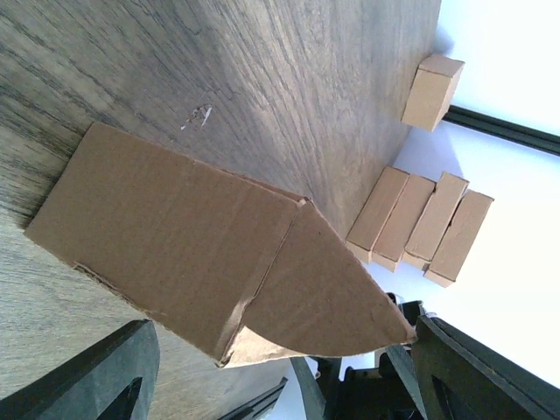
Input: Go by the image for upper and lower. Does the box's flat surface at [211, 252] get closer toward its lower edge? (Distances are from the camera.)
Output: Yes
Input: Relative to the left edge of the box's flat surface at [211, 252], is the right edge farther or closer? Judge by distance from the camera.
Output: Closer
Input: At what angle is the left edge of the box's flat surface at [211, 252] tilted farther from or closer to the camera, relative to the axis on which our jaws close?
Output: Farther by 13°
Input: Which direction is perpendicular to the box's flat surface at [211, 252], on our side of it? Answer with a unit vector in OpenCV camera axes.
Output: x=-0.23, y=-0.25, z=-0.94
